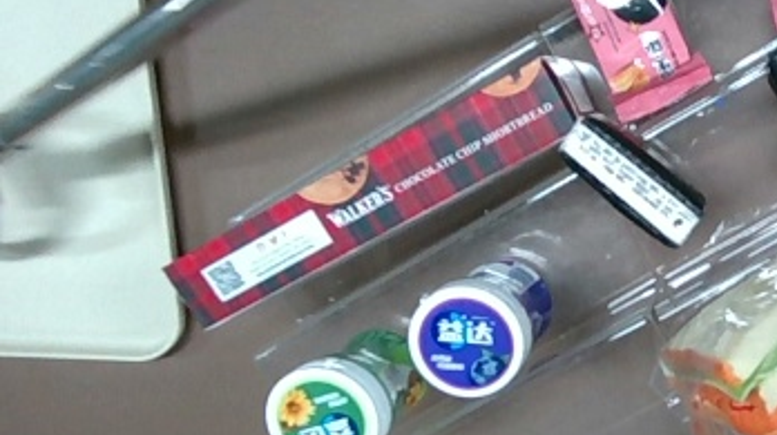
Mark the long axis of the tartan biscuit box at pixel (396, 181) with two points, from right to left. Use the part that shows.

(589, 76) and (183, 298)

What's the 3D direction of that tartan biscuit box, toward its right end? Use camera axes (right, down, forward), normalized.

x=0.80, y=-0.47, z=-0.36

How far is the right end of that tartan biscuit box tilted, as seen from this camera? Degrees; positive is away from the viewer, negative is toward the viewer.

-21

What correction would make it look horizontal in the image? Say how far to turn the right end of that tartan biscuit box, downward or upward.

Turn it 29° down

